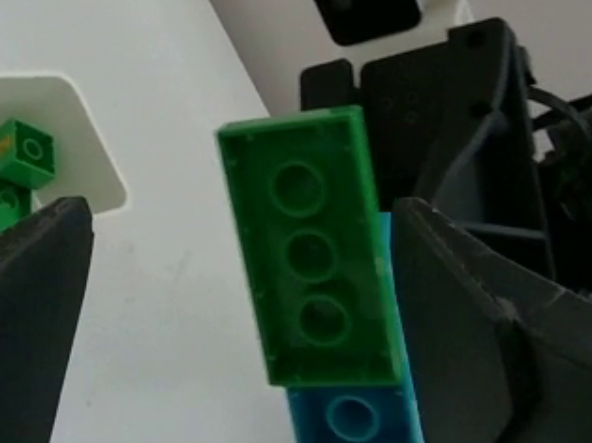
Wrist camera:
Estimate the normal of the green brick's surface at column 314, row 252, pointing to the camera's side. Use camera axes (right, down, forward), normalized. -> (-0.23, 0.37, -0.90)
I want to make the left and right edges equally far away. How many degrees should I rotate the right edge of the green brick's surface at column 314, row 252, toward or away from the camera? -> Turn it away from the camera by 13 degrees.
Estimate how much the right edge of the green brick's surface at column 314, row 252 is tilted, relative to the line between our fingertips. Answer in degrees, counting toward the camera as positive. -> 14
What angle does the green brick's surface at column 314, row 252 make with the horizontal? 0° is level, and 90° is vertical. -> 88 degrees.
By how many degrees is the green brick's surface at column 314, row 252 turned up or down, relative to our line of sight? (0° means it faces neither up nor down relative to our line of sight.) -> Down by 25 degrees.
